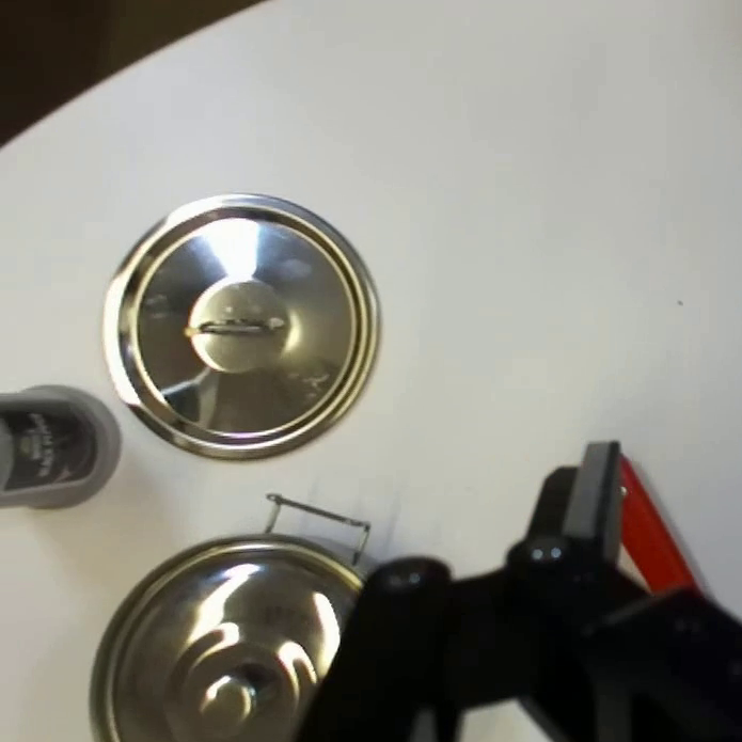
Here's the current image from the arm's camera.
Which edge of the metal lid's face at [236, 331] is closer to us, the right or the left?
Right
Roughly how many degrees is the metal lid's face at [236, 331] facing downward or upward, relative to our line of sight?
Up by 7°
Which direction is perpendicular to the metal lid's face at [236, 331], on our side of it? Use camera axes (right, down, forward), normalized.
(-0.33, -0.07, -0.94)
